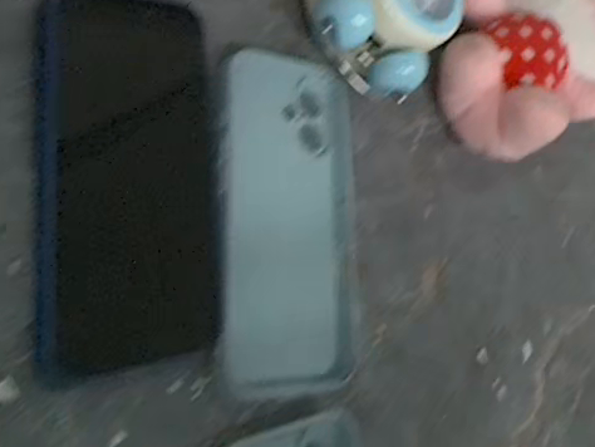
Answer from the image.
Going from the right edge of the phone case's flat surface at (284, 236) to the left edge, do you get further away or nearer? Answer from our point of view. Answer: nearer
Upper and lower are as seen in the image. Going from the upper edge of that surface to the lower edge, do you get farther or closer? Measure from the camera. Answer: closer
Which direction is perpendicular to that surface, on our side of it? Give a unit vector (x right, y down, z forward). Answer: [0.69, -0.30, -0.66]
